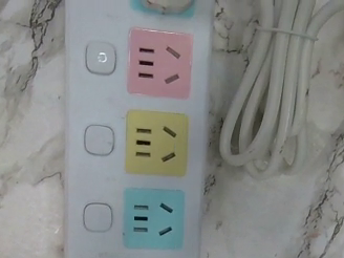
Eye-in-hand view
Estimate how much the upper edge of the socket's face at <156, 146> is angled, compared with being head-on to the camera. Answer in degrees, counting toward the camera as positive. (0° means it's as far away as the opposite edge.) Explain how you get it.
Normal (right, down, forward): x=0.12, y=-0.12, z=-0.99
Result: -4
